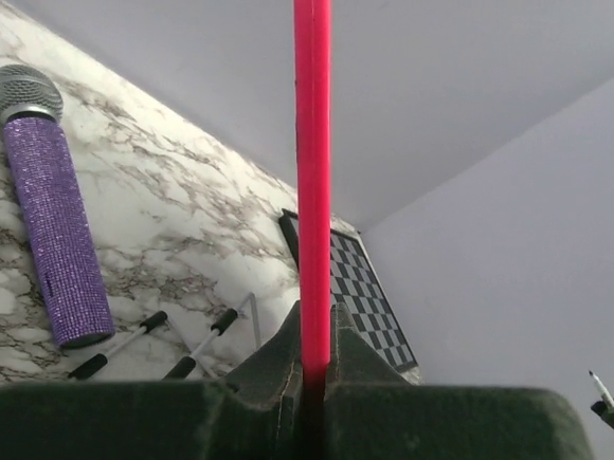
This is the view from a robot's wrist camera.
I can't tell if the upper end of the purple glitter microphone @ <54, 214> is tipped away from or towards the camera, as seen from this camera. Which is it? Away
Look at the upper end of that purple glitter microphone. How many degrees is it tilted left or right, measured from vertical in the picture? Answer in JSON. {"direction": "left", "degrees": 14}
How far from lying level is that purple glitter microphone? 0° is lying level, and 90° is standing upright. 3°
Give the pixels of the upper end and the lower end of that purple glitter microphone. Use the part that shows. <17, 64> and <85, 346>
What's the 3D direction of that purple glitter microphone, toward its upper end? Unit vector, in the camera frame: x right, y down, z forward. x=-0.36, y=-0.87, z=0.34
